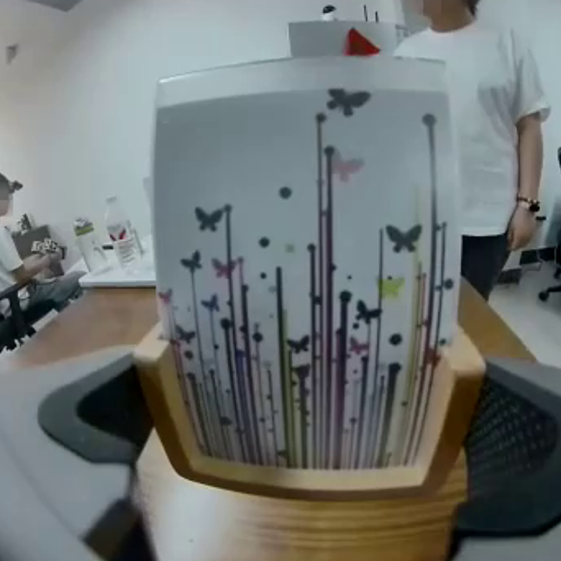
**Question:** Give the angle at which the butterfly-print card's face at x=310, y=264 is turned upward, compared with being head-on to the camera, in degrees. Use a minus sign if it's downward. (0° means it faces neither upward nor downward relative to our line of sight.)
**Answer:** -13

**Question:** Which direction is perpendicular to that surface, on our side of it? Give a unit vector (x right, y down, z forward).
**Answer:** (-0.14, 0.29, -0.95)

